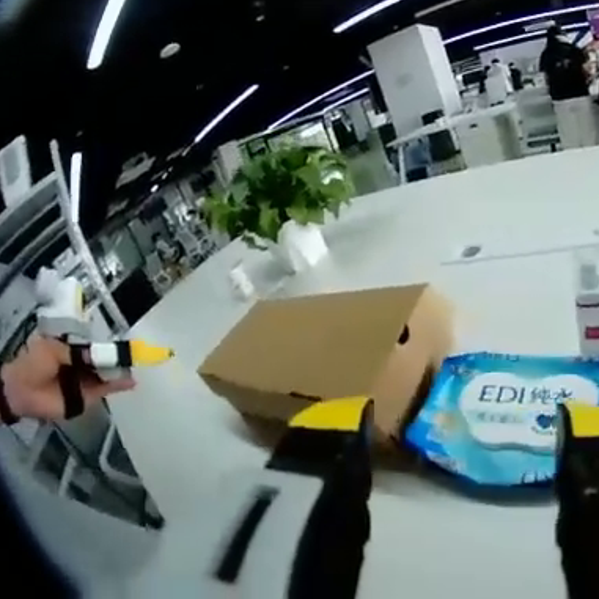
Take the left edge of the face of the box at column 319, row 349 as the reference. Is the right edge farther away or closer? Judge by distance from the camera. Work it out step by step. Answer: Normal (right, down, forward): (-0.51, -0.76, -0.40)
Result: closer
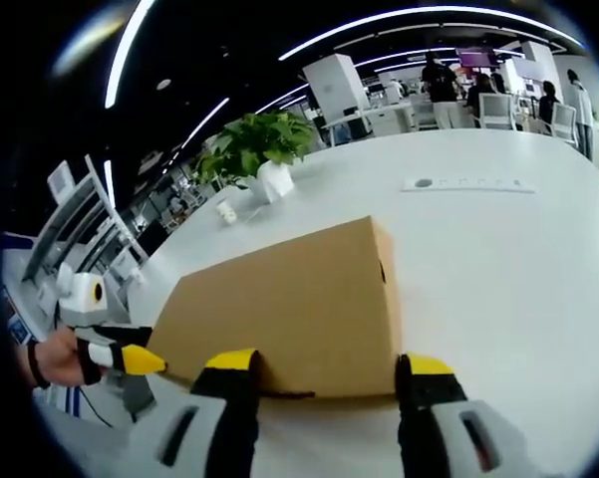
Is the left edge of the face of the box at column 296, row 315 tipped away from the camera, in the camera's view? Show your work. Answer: Normal (right, down, forward): (-0.44, -0.75, -0.50)
Result: yes
